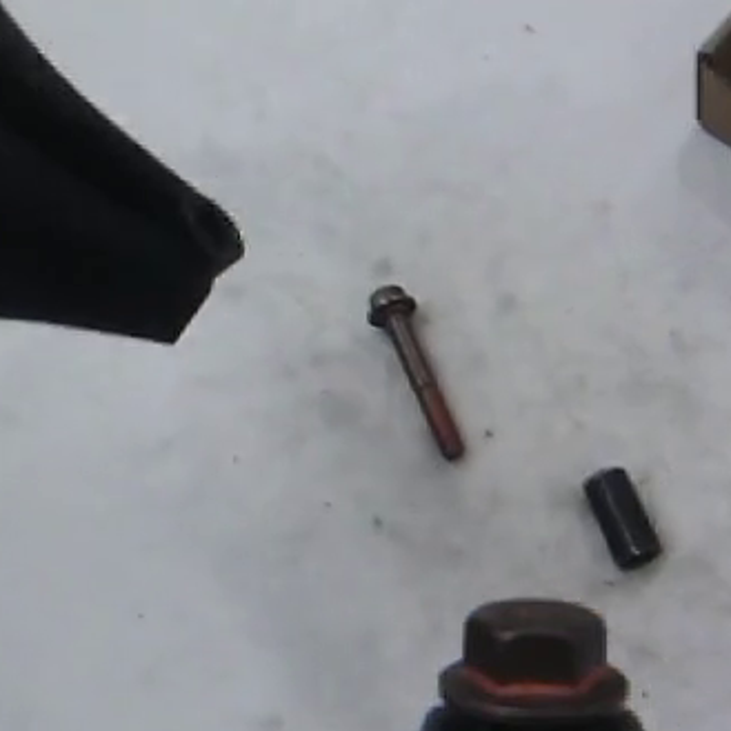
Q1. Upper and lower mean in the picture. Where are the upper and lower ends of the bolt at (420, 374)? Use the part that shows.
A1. (381, 287) and (458, 459)

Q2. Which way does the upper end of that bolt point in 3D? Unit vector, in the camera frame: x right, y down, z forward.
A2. (-0.35, -0.82, 0.45)

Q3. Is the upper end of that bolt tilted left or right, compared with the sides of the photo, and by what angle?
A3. Left by 24 deg

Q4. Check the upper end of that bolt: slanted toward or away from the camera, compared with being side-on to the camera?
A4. Away from the camera

